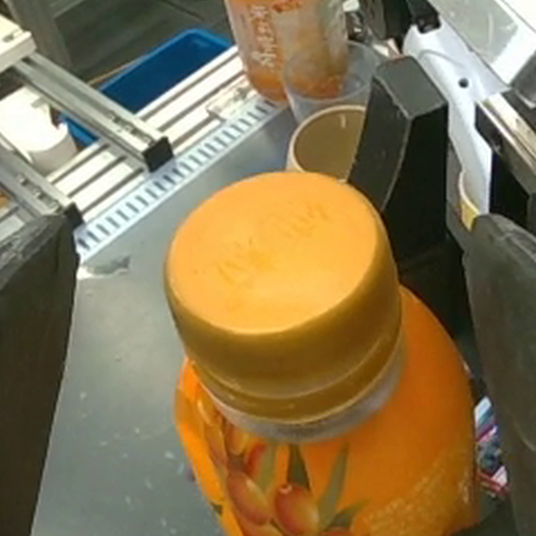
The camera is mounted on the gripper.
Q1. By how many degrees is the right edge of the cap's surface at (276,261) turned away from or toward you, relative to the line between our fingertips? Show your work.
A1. Normal (right, down, forward): (-0.21, -0.55, -0.81)
Line between the fingertips: (1.00, -0.01, -0.01)
Result: 11° toward me

